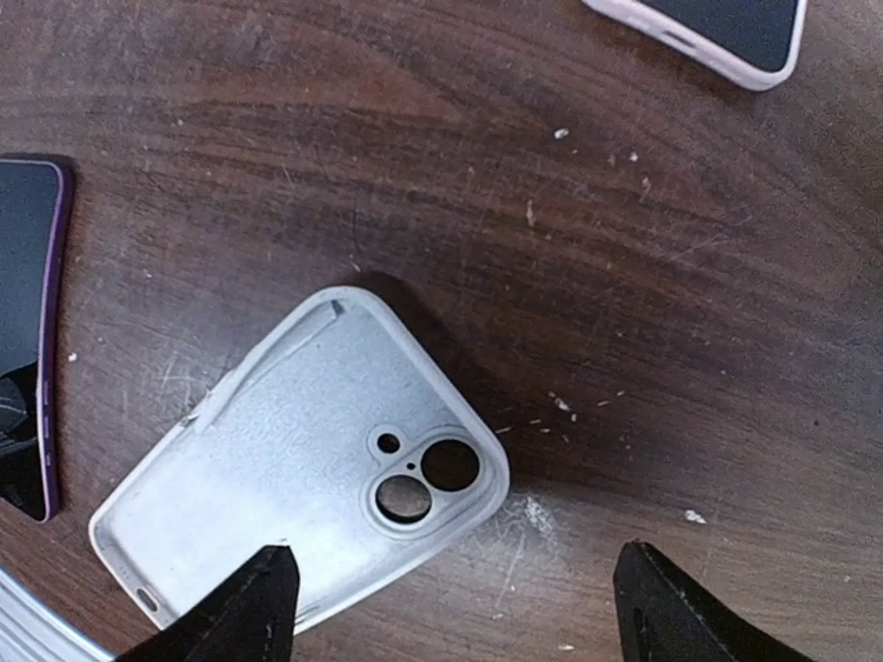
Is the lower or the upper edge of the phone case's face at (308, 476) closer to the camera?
the upper edge

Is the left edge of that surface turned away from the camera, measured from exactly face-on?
yes

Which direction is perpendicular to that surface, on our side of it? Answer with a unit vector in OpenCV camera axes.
[-0.07, 0.11, -0.99]

